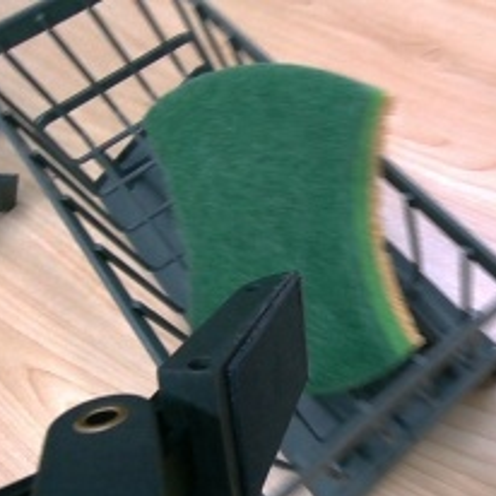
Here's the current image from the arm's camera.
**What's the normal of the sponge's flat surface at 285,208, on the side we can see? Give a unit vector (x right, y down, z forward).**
x=-0.57, y=0.10, z=-0.82

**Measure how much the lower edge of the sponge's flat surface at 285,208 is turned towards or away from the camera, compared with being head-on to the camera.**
2 degrees away.

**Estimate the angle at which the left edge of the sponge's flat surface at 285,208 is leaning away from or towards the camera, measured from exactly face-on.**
31 degrees away.

